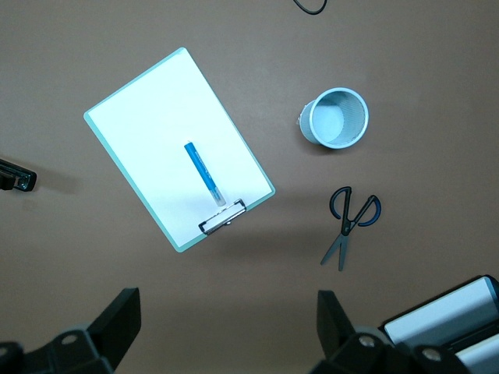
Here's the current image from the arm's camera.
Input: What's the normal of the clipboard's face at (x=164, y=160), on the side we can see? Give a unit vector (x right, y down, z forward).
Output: x=0.00, y=0.12, z=-0.99
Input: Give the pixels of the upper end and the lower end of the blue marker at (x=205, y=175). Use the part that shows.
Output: (x=187, y=143) and (x=222, y=205)
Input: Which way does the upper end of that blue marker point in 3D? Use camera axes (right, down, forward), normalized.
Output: x=-0.47, y=-0.87, z=-0.17
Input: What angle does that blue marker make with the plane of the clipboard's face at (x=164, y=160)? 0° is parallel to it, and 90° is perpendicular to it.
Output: 4 degrees
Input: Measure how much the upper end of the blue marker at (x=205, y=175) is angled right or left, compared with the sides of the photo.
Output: 29 degrees left
